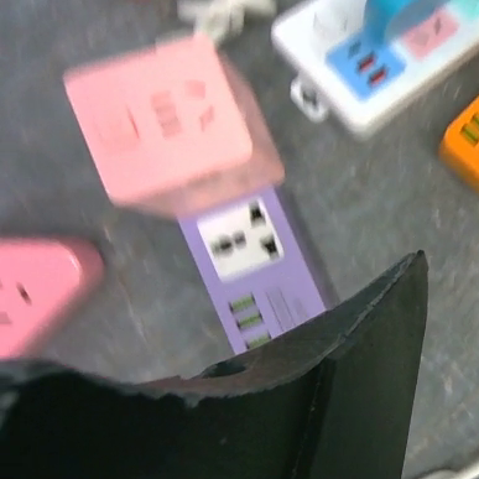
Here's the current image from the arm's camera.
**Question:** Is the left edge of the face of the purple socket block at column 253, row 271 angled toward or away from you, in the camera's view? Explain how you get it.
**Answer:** Normal (right, down, forward): [-0.23, -0.08, -0.97]
Result: Away

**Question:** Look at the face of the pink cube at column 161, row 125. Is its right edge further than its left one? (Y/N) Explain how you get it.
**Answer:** Normal (right, down, forward): [-0.25, -0.06, -0.97]
Result: N

